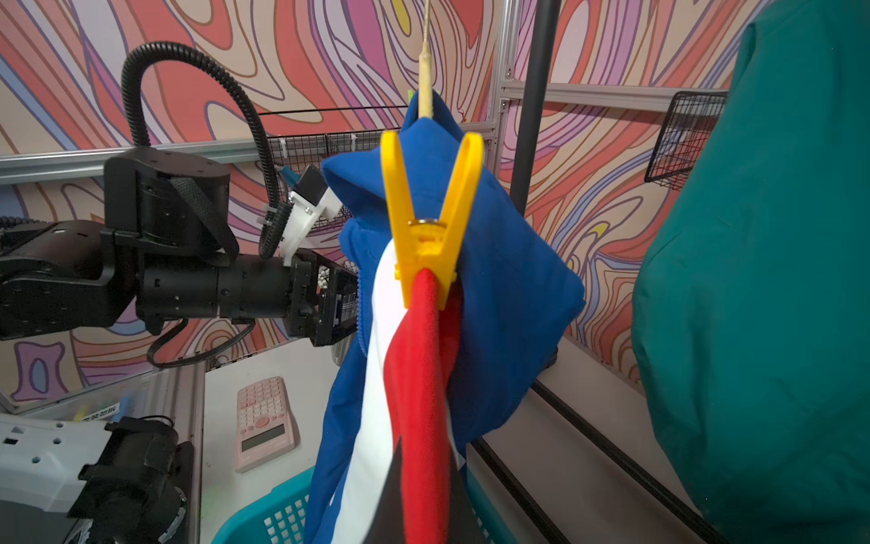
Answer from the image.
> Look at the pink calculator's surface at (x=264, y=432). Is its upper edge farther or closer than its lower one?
farther
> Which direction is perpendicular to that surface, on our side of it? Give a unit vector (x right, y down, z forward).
(0.00, -0.86, -0.51)
